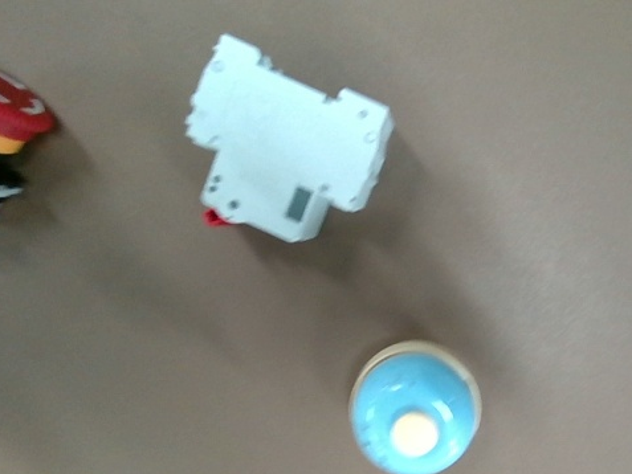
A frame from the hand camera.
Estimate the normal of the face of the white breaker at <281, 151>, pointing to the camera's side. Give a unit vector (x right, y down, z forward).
x=-0.21, y=0.05, z=-0.98
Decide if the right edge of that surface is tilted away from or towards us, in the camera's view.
Towards.
